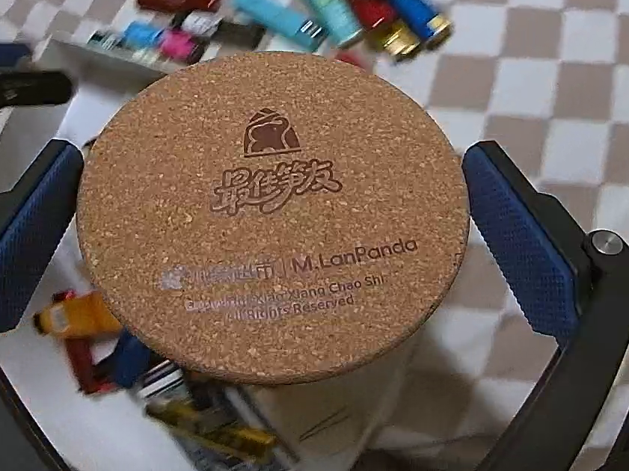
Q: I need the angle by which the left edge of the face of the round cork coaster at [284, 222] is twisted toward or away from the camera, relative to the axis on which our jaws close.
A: away from the camera by 1 degree
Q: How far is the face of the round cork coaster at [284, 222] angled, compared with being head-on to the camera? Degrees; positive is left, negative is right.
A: 0
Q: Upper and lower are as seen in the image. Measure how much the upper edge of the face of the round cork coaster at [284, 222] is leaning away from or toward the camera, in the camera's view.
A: away from the camera by 18 degrees
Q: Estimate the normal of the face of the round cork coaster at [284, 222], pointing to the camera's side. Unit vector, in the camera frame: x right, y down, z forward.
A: (0.06, -0.29, -0.96)
